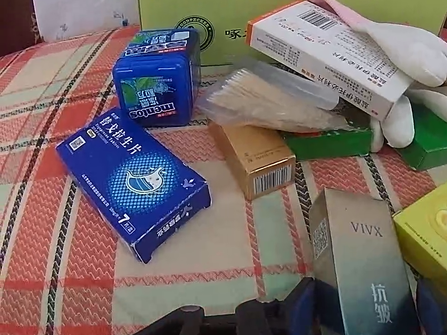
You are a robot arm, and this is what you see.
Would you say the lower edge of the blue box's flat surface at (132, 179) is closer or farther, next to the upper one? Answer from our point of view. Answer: closer
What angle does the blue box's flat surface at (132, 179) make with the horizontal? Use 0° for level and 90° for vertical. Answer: 1°
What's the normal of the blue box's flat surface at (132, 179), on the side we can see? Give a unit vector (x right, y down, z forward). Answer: (-0.06, -0.69, -0.72)
